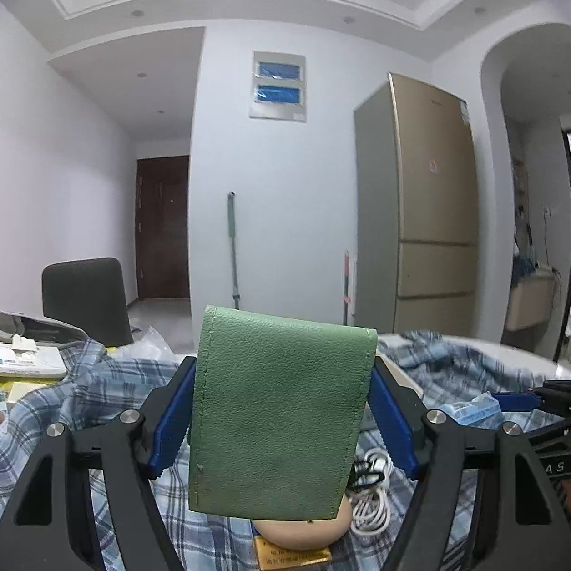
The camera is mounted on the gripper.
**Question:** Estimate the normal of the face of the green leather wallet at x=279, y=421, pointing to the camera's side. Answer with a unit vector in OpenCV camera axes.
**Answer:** (0.12, -0.14, -0.98)

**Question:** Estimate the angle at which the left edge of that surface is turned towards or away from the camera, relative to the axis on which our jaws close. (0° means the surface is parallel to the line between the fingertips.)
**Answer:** Towards the camera by 6 deg.

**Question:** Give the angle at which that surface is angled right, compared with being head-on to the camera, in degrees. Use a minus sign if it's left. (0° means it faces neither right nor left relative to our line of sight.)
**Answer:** 6

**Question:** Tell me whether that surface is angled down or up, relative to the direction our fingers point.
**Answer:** Up.

